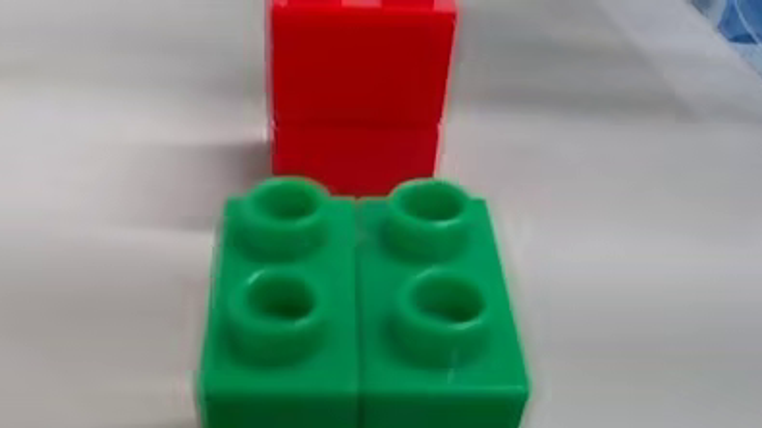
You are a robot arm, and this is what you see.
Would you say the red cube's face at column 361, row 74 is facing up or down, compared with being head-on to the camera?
down

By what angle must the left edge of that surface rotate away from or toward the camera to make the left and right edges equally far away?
turn it away from the camera by 5 deg

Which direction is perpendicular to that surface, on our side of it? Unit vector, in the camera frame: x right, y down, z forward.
x=0.11, y=0.48, z=-0.87

